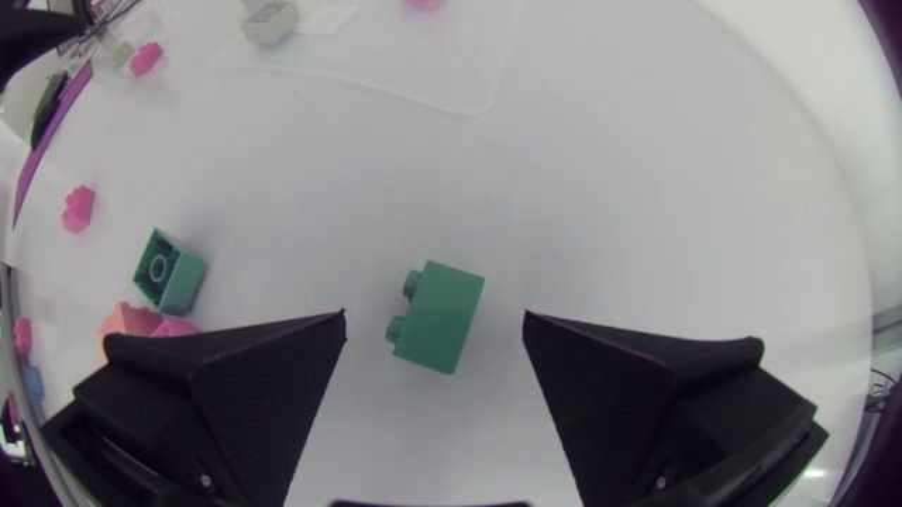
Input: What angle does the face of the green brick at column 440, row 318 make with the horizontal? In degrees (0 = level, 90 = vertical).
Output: 3 degrees
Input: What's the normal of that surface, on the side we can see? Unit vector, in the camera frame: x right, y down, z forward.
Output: (0.05, -0.22, -0.97)
